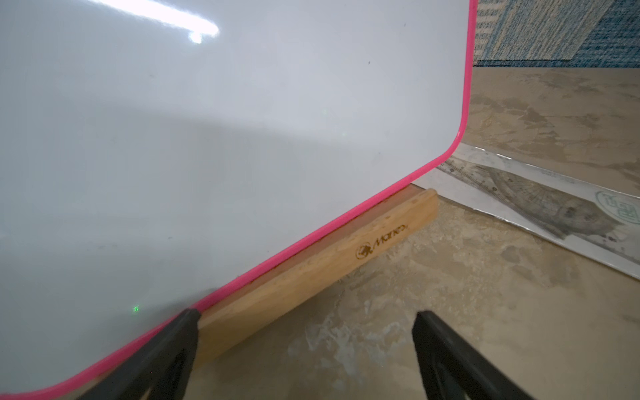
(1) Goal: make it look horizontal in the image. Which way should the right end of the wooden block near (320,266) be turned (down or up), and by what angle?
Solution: turn it 33° down
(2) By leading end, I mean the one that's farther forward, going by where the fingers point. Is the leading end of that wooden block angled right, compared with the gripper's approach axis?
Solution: yes
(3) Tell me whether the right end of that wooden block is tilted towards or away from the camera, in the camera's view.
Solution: away
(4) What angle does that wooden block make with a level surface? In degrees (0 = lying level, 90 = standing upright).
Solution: 1°
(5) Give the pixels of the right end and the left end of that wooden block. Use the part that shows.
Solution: (435,191) and (188,350)
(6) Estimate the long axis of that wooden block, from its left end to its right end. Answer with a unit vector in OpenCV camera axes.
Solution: (0.85, -0.44, 0.28)
